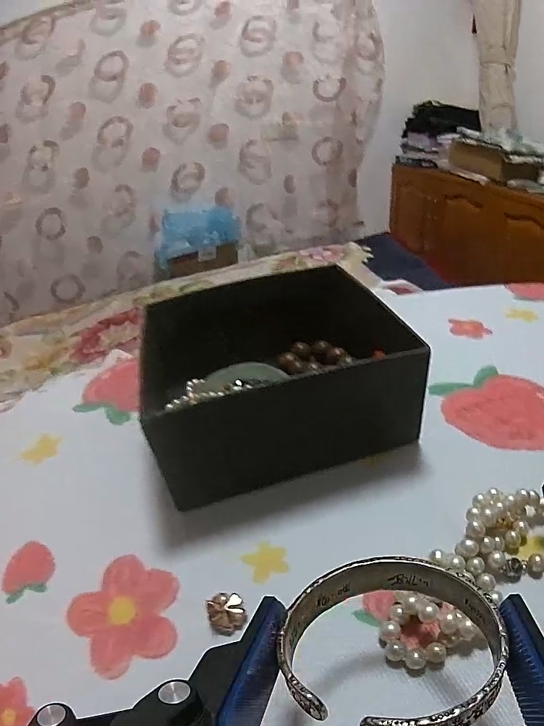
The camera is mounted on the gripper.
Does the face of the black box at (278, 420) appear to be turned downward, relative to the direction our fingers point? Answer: Yep
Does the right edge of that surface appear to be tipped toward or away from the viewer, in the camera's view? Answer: Away from the viewer
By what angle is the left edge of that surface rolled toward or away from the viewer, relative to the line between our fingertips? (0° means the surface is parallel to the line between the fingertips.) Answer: Toward the viewer by 26 deg
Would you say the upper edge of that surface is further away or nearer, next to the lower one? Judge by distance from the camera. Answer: Nearer
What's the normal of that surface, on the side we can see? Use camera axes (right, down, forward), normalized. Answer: x=0.24, y=0.48, z=-0.84
